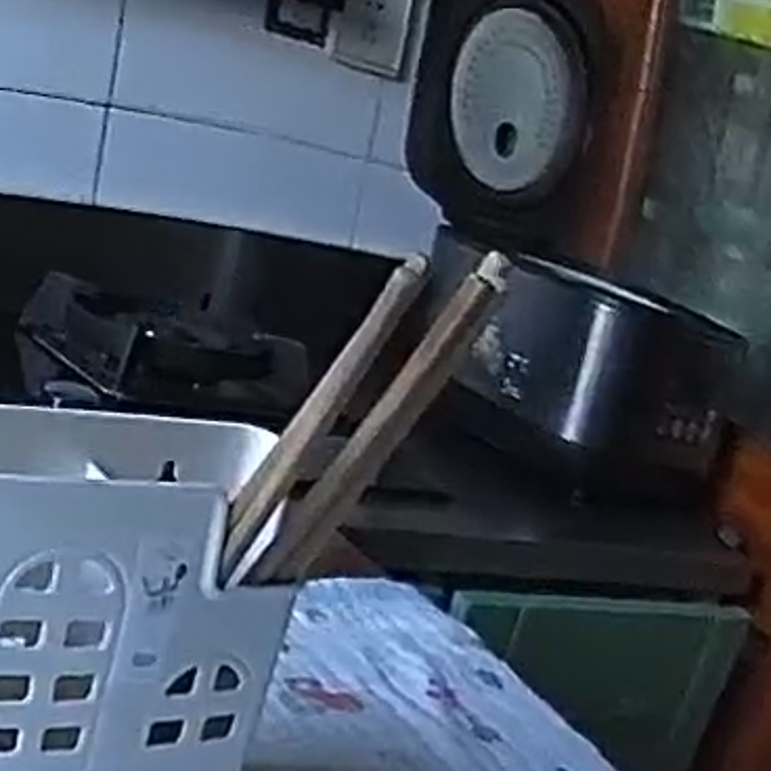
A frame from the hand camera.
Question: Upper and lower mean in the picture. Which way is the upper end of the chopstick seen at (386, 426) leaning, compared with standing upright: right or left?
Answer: Right.

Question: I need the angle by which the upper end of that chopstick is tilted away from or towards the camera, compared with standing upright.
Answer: 19° towards.

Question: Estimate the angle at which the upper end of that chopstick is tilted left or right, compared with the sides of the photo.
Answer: 36° right.

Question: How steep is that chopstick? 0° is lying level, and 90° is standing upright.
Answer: 64°.

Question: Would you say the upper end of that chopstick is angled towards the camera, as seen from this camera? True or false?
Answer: True.

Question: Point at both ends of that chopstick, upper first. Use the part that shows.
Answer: (505, 255) and (260, 594)

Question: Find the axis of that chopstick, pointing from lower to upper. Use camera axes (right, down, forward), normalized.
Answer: (0.52, -0.71, -0.47)

